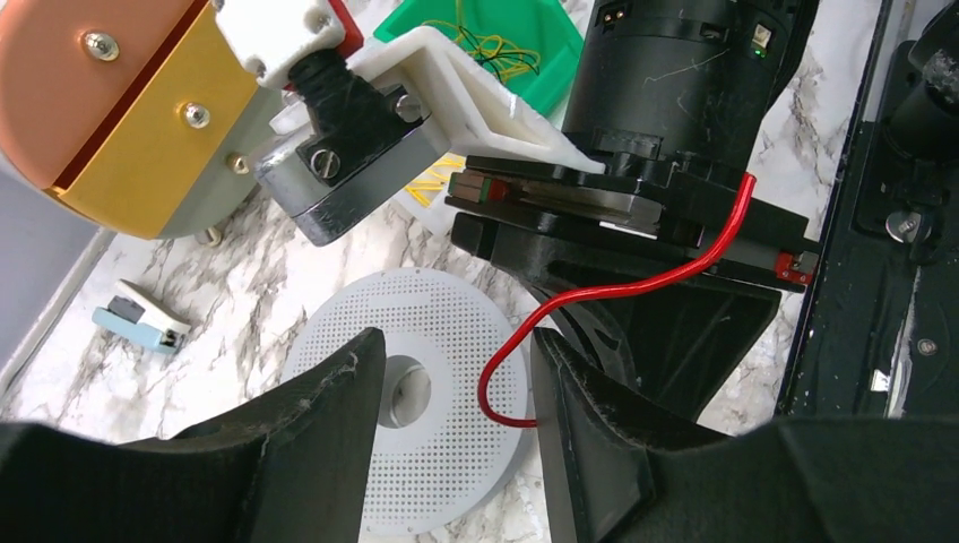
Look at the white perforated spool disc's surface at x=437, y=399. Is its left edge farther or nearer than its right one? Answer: farther
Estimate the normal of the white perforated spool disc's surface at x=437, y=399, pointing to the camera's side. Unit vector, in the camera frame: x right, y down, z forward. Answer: x=-0.21, y=-0.35, z=-0.91
